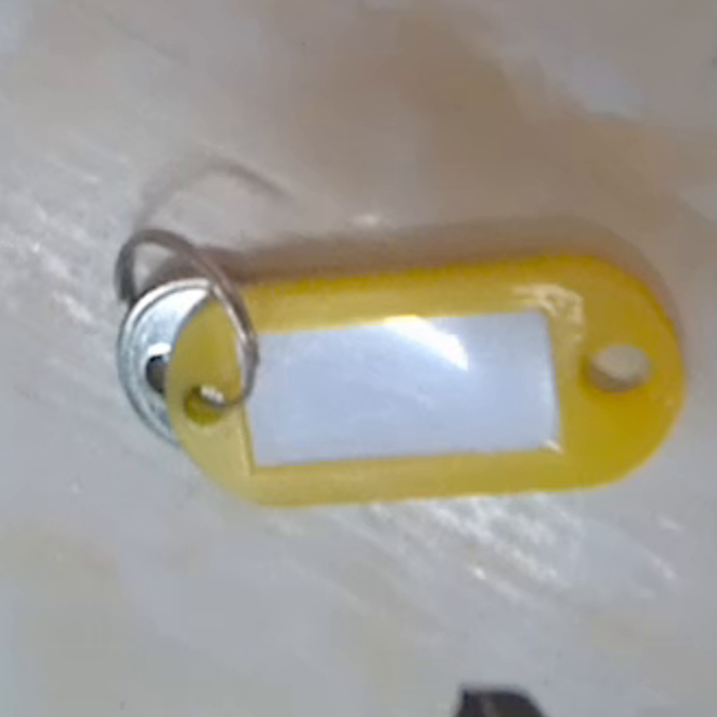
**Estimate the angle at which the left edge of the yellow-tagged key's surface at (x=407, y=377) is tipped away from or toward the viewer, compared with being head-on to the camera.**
away by 5 degrees

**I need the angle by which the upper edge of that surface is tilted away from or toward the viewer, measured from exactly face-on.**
toward by 28 degrees

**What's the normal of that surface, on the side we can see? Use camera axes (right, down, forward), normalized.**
(-0.10, 0.46, -0.88)

